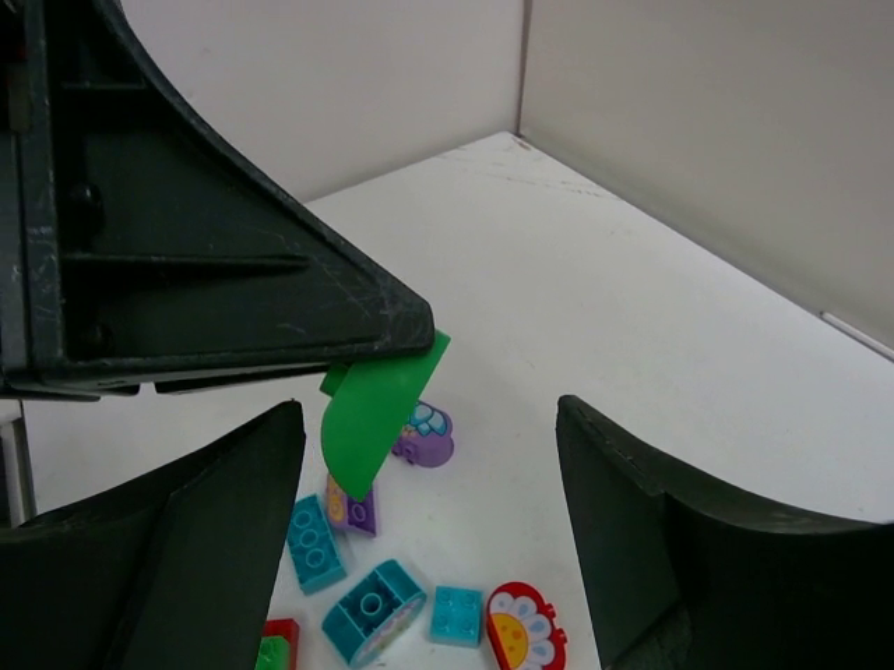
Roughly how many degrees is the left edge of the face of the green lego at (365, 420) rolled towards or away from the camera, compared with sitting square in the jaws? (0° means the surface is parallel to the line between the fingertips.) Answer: 12 degrees towards
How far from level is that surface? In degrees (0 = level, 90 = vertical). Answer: 49 degrees
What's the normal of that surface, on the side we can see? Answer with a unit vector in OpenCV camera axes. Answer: (0.19, 0.05, -0.98)
